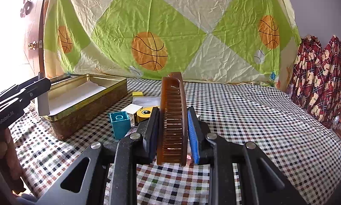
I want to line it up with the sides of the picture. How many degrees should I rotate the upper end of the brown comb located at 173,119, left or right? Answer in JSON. {"turn": "right", "degrees": 1}
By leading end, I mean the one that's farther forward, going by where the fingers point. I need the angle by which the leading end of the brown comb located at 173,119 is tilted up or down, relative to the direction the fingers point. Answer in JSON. {"direction": "up", "degrees": 36}
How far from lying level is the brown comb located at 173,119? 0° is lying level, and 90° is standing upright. 35°
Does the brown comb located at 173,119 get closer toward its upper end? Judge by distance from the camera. No
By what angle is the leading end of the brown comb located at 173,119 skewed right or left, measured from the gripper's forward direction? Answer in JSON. {"direction": "left", "degrees": 1}
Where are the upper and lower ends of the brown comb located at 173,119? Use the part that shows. 172,72 and 173,165
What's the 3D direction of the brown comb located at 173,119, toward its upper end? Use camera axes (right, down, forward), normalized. (0.00, -0.88, 0.48)
